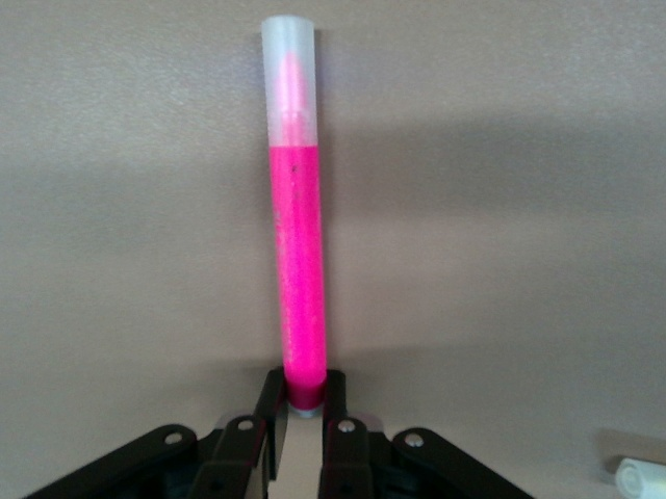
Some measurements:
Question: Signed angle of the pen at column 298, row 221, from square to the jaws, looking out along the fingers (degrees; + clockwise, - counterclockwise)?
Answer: -1

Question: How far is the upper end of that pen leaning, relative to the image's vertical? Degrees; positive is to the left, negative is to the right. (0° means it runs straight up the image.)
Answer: 3

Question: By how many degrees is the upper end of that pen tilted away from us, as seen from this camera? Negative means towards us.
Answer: -13

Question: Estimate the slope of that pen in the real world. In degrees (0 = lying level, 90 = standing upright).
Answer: 1 deg

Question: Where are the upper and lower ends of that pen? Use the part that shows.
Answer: column 286, row 16 and column 310, row 413

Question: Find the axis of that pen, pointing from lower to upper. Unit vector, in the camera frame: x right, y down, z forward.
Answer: x=-0.04, y=-0.97, z=-0.26

